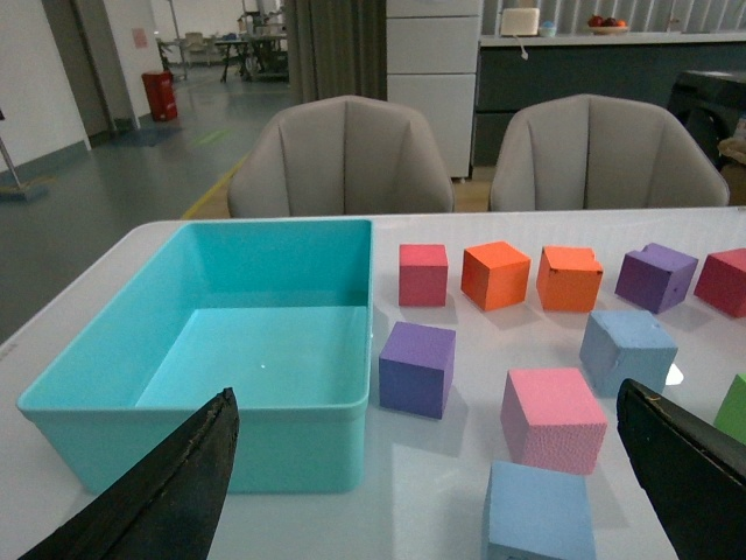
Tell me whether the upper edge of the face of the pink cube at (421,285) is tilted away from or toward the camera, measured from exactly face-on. Toward
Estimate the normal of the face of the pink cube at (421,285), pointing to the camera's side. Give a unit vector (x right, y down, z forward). x=-0.04, y=0.51, z=-0.86
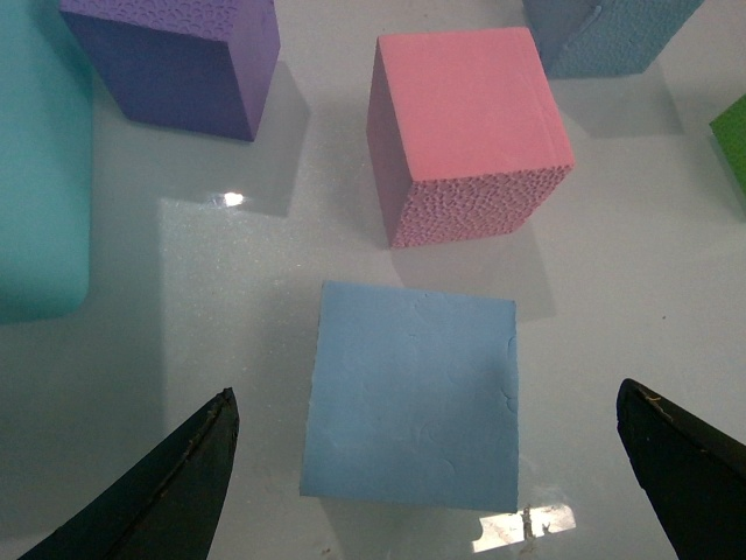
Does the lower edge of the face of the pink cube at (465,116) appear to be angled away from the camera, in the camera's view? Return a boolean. False
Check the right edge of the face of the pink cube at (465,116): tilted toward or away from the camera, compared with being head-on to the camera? Away
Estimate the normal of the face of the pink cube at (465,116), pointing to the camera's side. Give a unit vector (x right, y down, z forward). x=0.08, y=-0.32, z=-0.95
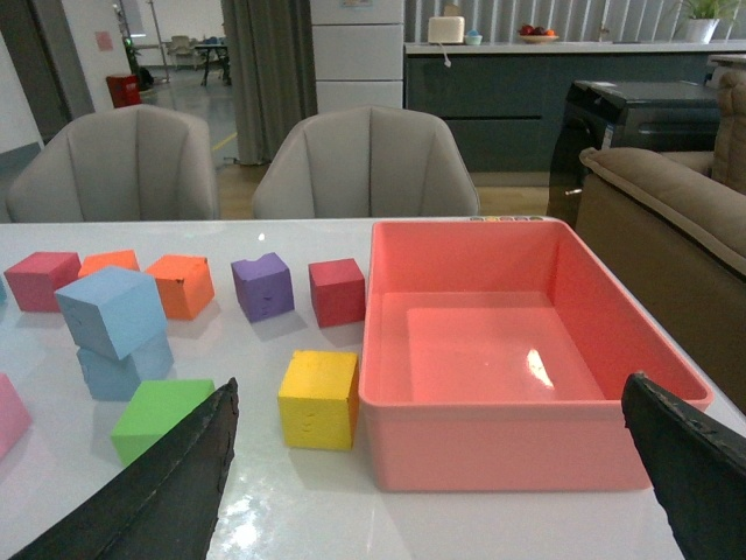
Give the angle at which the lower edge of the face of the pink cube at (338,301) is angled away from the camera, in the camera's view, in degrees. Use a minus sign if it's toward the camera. 33
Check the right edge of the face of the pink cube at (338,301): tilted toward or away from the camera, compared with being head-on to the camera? Away
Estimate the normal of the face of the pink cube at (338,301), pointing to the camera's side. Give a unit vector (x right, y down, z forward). x=0.26, y=0.49, z=-0.83
